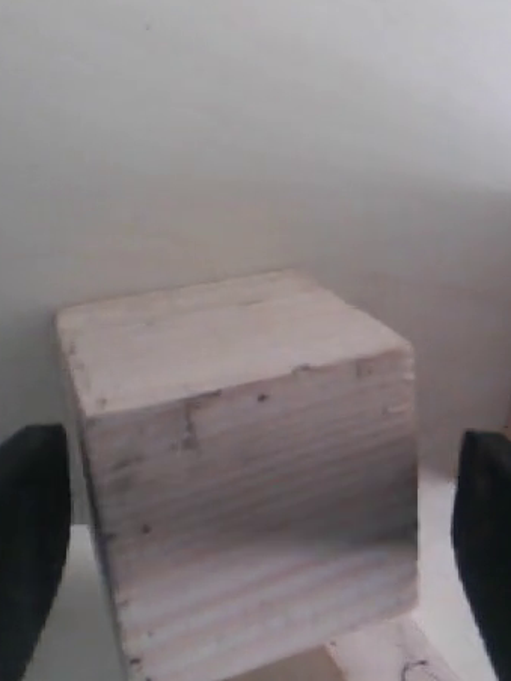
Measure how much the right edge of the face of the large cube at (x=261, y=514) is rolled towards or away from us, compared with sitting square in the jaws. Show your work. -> Normal (right, down, forward): [0.33, 0.32, -0.89]
Line between the fingertips: [1.00, 0.00, -0.01]
Result: away from us by 20°
